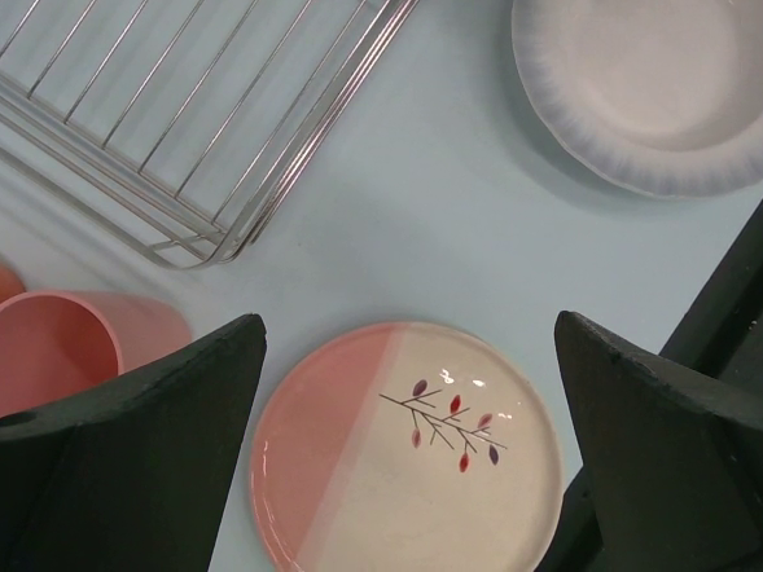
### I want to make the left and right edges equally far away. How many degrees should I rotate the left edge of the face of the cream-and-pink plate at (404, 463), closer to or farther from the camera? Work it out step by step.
Normal (right, down, forward): [-0.07, 0.03, -1.00]
Result: Turn it closer to the camera by 1 degree.

